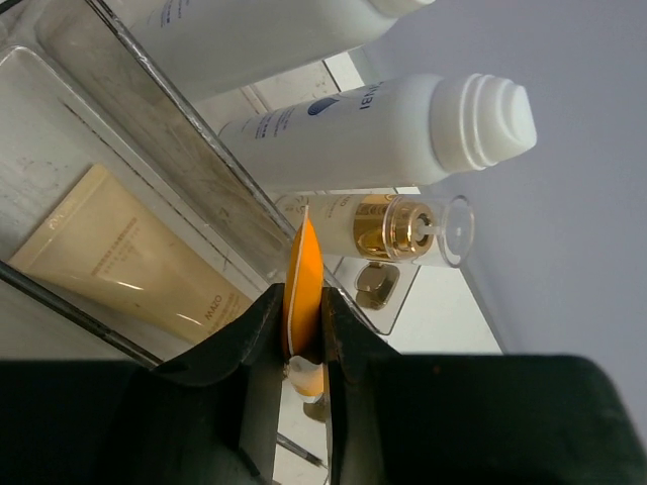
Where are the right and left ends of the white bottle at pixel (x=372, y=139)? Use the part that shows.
(x=535, y=112) and (x=226, y=164)
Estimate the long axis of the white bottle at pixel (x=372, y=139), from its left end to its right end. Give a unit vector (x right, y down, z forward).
[0.77, 0.03, -0.64]
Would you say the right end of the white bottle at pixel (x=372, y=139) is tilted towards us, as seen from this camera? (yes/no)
yes
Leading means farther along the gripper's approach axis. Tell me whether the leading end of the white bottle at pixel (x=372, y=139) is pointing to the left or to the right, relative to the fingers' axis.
left
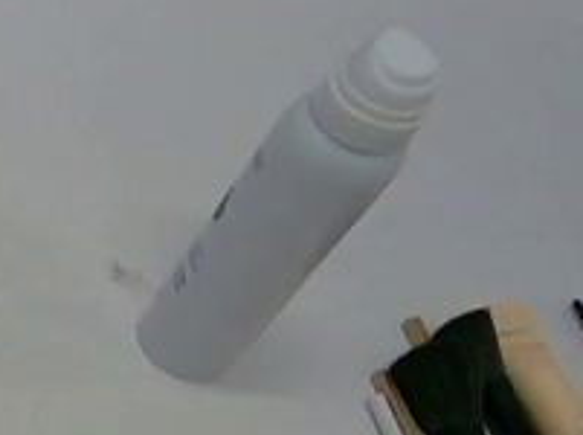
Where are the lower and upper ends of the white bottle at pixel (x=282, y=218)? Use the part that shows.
(x=164, y=371) and (x=420, y=40)
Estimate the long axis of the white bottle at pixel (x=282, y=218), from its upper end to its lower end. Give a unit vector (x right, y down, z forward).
[-0.45, 0.66, 0.60]
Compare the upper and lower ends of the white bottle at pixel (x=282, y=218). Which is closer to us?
upper
